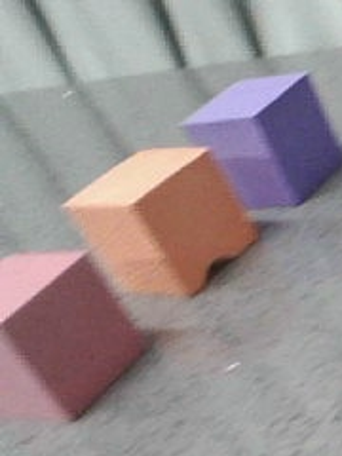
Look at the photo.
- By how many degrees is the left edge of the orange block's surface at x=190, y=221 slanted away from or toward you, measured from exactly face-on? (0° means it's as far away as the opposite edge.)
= Toward by 37 degrees
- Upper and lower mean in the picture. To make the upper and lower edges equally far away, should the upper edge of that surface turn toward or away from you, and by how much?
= Turn it toward me by 2 degrees
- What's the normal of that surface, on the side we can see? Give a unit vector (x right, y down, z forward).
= [0.59, -0.02, -0.81]
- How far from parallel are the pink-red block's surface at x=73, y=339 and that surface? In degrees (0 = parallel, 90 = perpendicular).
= 5 degrees
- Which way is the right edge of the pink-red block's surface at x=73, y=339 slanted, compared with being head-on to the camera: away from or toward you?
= Away
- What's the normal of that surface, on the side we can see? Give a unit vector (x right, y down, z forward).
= [0.65, -0.03, -0.76]
